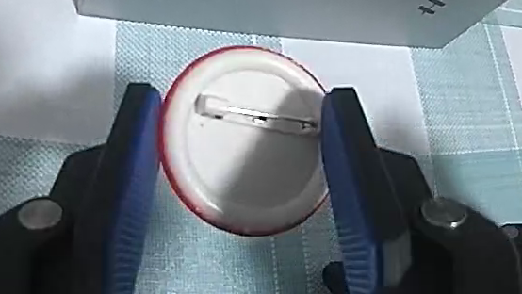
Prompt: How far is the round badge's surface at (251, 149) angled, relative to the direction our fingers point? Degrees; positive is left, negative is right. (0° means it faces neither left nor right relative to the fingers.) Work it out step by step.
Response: Normal (right, down, forward): [0.17, -0.11, -0.98]
Fingers: [-0.05, -0.55, 0.83]
Result: -8

